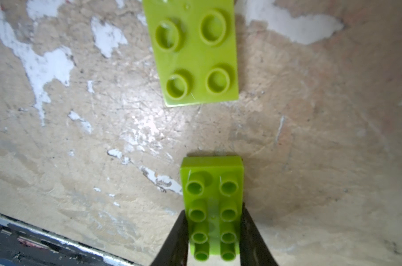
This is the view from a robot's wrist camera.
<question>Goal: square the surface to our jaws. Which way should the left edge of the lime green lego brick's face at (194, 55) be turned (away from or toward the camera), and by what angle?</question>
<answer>turn it 5 degrees toward the camera</answer>
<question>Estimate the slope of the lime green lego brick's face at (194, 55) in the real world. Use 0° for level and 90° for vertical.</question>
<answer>2 degrees</answer>
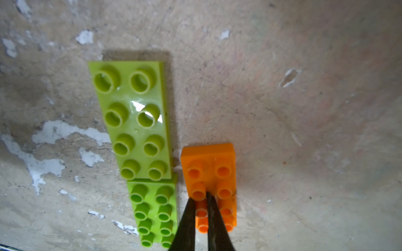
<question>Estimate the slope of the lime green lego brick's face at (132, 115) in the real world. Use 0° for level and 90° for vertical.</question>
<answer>0 degrees</answer>
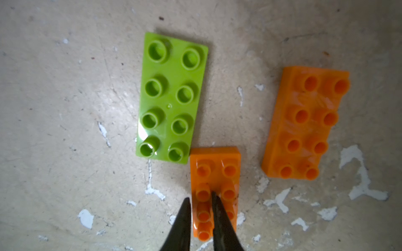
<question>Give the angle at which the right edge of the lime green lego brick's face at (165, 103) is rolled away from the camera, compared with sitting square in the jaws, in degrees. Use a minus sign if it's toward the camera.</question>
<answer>3</answer>
